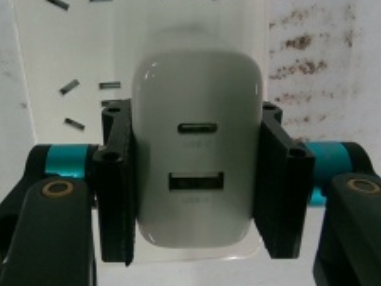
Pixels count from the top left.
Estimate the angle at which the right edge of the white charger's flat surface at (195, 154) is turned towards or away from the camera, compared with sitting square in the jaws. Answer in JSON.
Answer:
{"direction": "none", "degrees": 0}
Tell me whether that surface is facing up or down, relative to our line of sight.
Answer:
Down
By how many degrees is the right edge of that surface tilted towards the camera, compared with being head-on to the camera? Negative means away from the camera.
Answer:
-7
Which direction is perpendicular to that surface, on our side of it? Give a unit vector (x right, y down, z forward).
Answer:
[0.10, 0.28, -0.96]
